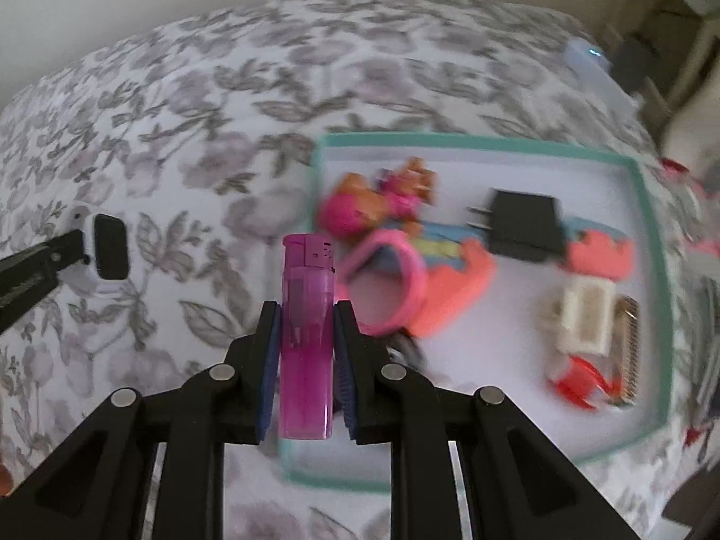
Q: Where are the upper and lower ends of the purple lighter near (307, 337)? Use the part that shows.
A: (311, 233) and (303, 439)
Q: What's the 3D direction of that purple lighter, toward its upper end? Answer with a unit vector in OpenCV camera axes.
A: x=0.00, y=-0.99, z=0.16
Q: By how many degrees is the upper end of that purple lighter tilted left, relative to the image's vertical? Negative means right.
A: -2
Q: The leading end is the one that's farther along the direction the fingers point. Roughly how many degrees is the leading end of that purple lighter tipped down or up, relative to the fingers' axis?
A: Up by 58°.
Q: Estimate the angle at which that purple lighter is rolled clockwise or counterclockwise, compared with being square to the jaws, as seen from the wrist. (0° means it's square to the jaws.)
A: Clockwise by 2°.
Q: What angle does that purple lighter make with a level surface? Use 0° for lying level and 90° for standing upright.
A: 7°.
